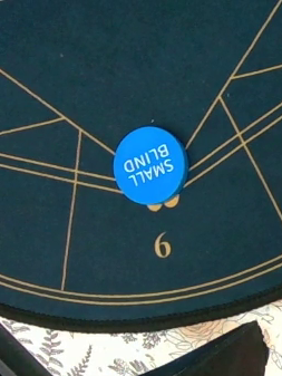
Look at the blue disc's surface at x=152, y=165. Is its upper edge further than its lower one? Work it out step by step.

Normal (right, down, forward): x=-0.59, y=-0.10, z=-0.80
Result: Yes

